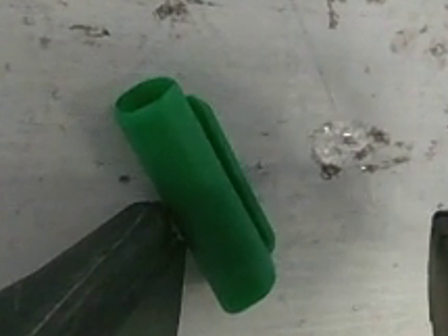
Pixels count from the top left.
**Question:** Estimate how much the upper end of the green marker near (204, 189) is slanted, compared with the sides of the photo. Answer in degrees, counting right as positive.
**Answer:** -29

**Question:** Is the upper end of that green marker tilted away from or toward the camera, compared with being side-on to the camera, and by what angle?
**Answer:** 29 degrees toward.

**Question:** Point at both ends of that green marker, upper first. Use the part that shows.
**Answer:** (145, 80) and (264, 297)

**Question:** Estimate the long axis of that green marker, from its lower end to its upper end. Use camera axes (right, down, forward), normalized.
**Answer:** (-0.42, -0.78, -0.46)

